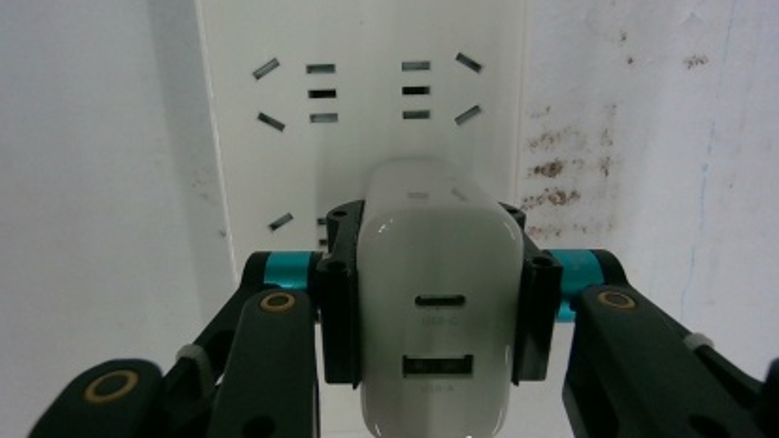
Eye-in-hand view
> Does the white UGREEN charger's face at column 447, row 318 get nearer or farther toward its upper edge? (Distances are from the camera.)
nearer
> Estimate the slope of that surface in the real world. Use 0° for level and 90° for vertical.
1°
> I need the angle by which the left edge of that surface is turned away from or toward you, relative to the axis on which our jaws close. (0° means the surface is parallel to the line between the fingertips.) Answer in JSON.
{"direction": "toward", "degrees": 2}
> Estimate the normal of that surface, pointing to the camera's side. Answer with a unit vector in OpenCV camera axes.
(0.06, 0.29, -0.96)
